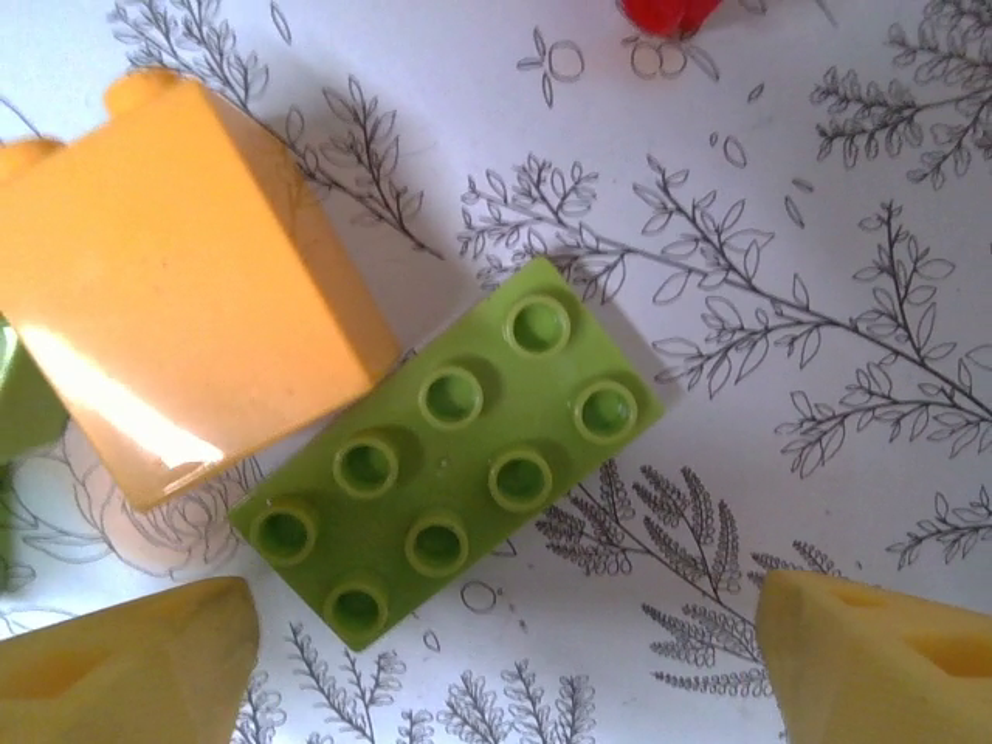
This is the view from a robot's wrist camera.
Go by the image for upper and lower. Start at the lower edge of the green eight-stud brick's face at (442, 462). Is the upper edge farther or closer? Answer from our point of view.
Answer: Closer
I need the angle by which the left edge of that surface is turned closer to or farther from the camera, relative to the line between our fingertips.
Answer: 3 degrees closer to the camera
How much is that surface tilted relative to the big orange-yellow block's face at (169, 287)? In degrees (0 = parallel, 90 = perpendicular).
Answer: 3 degrees
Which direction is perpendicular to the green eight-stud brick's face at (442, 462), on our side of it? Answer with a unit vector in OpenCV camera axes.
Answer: (0.04, 0.11, -0.99)
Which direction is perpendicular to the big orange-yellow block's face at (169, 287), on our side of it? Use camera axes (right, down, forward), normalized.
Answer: (0.06, 0.16, -0.98)
